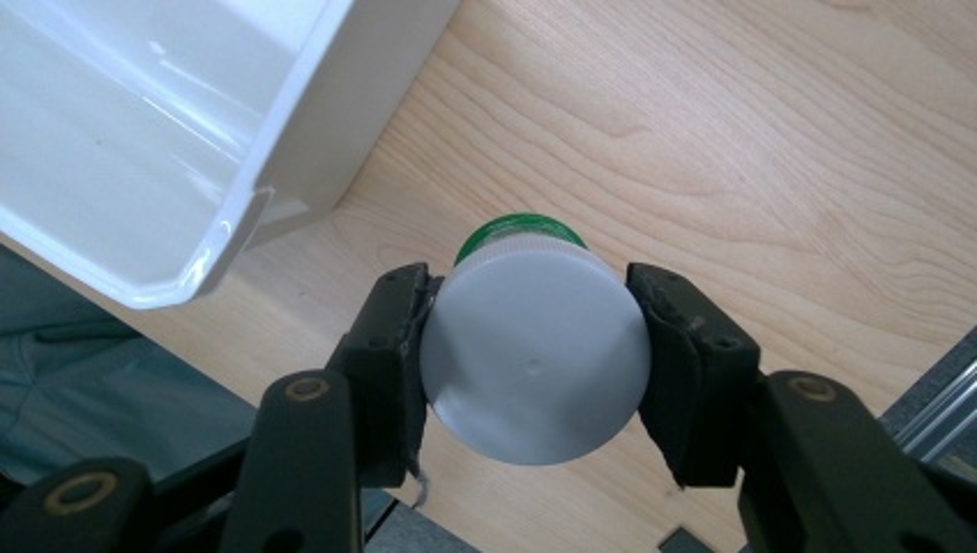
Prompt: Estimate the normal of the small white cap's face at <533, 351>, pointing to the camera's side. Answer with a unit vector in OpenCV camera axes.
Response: [-0.03, 0.17, -0.99]

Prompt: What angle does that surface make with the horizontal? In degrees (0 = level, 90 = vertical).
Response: 6 deg

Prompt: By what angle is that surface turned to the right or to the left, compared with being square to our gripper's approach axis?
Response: 2 deg to the left

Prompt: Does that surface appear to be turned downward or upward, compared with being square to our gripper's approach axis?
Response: upward

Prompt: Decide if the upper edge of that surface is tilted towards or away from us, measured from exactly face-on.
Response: towards us

